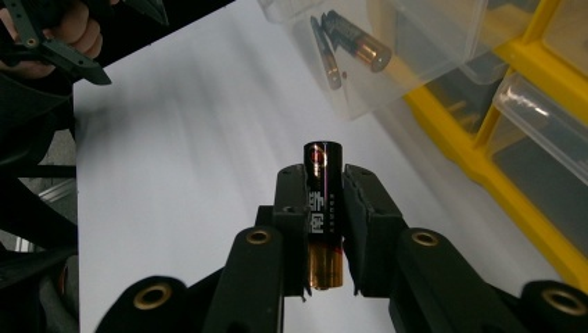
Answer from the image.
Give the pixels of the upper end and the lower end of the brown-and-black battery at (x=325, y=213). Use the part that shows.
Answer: (x=323, y=141) and (x=327, y=289)
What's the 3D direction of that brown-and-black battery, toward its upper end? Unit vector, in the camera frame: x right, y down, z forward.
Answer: (0.00, -0.96, 0.28)
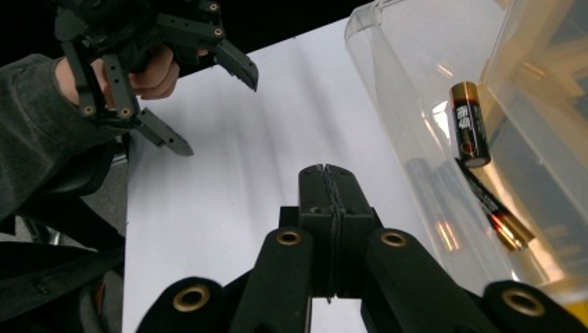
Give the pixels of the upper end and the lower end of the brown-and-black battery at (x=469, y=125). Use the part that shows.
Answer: (x=461, y=82) and (x=476, y=167)
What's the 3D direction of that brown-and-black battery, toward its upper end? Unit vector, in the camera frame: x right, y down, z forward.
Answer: (0.10, -0.89, 0.43)
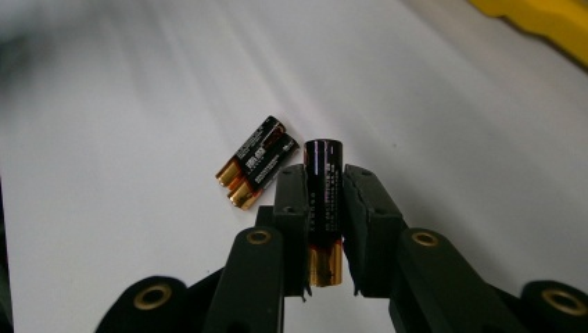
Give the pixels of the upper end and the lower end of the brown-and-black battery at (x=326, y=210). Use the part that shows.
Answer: (x=325, y=139) and (x=326, y=286)
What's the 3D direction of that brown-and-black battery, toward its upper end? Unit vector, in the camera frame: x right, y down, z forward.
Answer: (0.01, -0.99, 0.14)
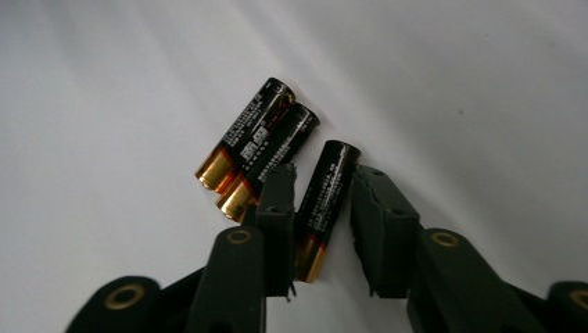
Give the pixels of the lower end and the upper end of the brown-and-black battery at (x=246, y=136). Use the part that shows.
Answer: (x=206, y=187) and (x=286, y=85)
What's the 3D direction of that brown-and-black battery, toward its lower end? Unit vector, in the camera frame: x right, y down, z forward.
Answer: (-0.62, 0.78, 0.00)
